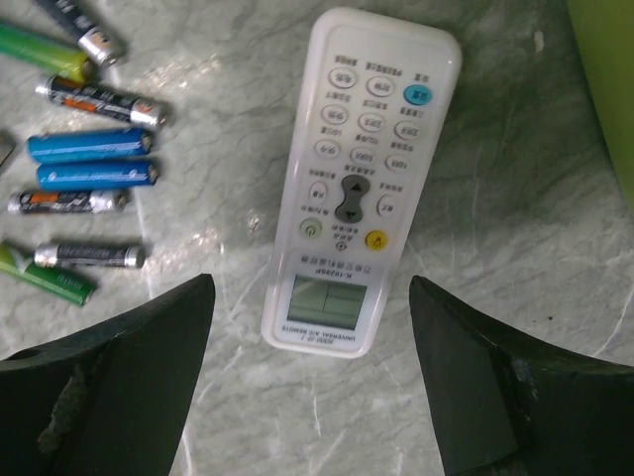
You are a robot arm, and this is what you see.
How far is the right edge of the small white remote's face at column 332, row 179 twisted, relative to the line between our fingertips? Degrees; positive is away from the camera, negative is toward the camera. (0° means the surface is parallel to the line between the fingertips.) 1
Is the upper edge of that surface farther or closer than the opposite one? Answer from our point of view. Closer.
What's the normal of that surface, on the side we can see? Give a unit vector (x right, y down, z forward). x=-0.01, y=0.39, z=-0.92
